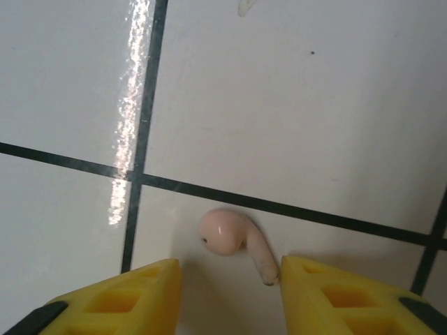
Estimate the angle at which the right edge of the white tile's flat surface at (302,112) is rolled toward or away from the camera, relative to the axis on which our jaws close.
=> Toward the camera by 7 deg
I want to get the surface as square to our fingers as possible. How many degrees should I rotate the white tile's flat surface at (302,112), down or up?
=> Turn it down by 17 deg
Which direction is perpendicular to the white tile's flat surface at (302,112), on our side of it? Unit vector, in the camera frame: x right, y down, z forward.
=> [-0.13, 0.16, -0.98]
